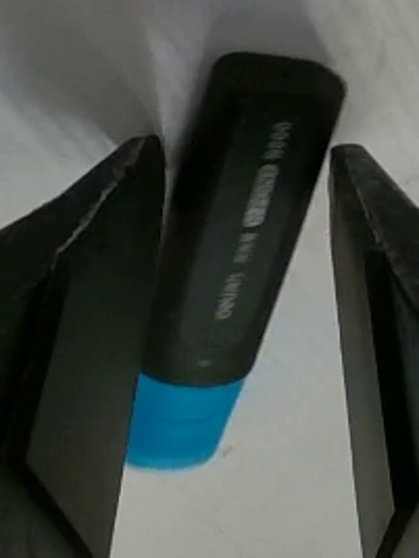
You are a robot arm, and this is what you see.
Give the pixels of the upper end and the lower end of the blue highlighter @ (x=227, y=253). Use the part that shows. (x=278, y=52) and (x=170, y=475)
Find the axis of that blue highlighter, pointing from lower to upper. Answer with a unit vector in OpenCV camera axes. [0.19, -0.77, -0.61]
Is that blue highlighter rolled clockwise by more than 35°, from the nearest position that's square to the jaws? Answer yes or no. No
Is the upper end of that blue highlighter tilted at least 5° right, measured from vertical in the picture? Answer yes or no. Yes
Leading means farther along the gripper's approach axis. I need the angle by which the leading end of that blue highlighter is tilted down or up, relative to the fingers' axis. Up by 62°
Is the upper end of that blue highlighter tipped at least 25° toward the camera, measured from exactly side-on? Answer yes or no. Yes
